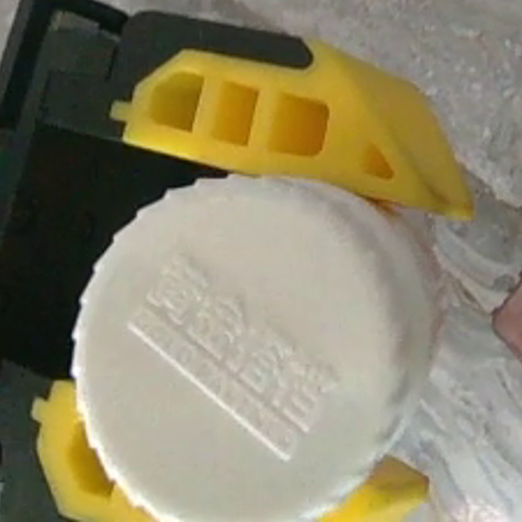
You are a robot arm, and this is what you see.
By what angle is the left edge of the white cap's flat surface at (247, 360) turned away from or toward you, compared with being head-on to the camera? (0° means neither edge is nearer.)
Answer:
14 deg away from me
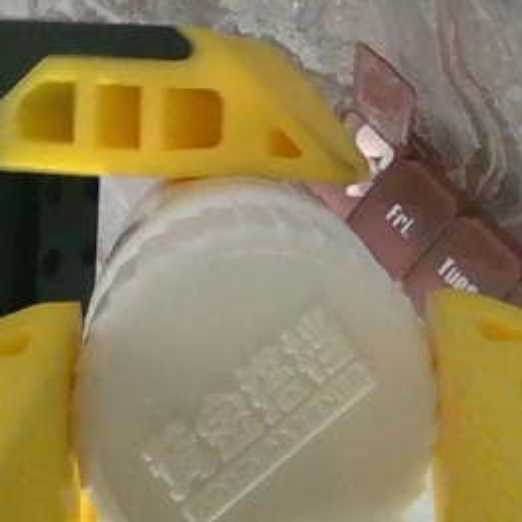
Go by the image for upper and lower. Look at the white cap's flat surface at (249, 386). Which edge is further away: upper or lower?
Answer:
the lower edge
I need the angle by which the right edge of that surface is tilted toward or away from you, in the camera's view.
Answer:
1 deg away from me
